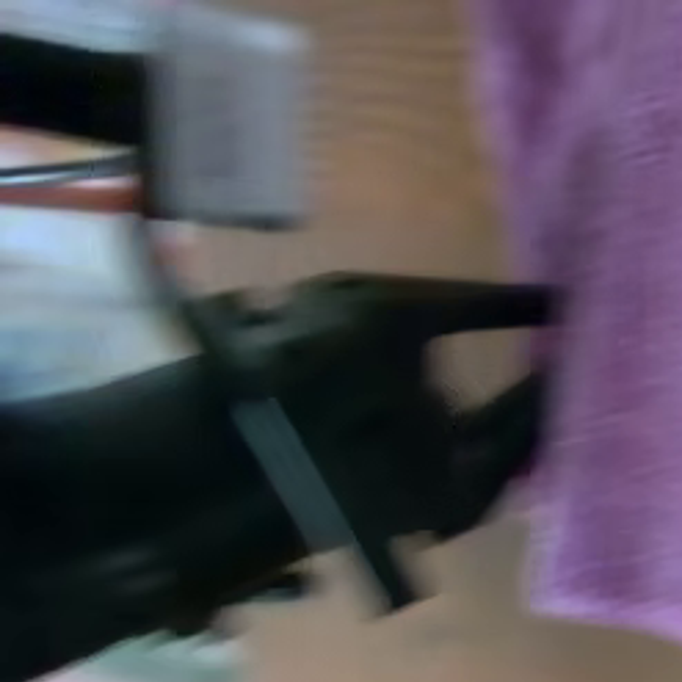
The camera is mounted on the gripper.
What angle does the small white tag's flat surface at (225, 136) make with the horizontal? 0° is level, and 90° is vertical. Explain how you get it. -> Normal (right, down, forward): [0.13, 0.10, -0.99]
Up: [-0.96, 0.06, -0.27]
Result: 82°
